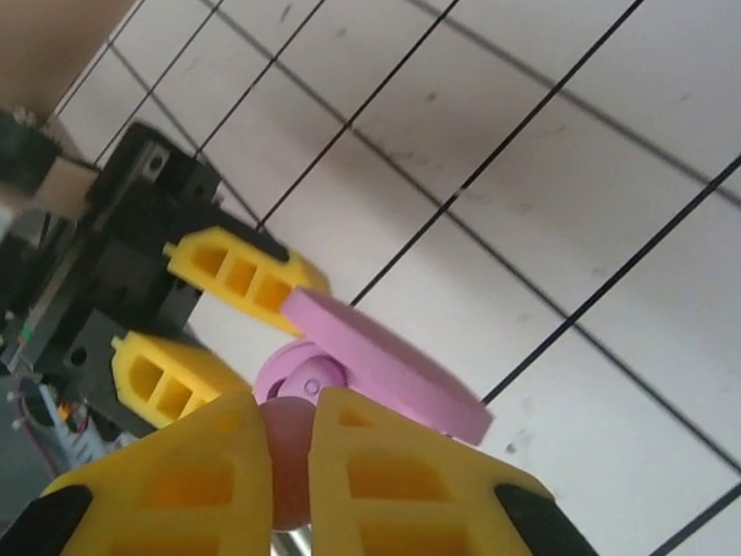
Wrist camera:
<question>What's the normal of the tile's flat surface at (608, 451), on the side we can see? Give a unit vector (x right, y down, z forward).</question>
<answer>[-0.39, -0.16, -0.91]</answer>
